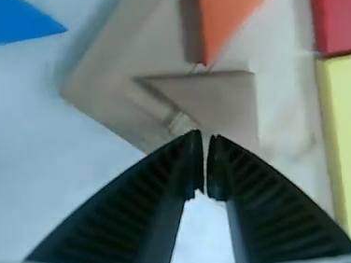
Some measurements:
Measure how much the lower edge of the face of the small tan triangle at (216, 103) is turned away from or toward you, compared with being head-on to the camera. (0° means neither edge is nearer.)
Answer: 9° away
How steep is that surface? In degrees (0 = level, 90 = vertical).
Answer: 2°
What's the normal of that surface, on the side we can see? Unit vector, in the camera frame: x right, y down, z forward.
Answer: [-0.02, 0.21, -0.98]
